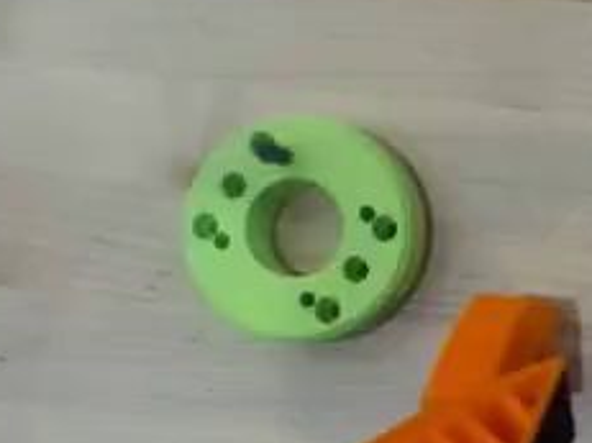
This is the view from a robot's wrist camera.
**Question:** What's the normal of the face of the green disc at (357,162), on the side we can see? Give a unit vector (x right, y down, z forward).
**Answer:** [-0.44, -0.13, -0.89]

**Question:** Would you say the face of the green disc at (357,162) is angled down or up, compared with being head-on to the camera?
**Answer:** up

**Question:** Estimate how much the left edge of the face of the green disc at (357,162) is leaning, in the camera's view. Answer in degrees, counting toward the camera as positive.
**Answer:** -23

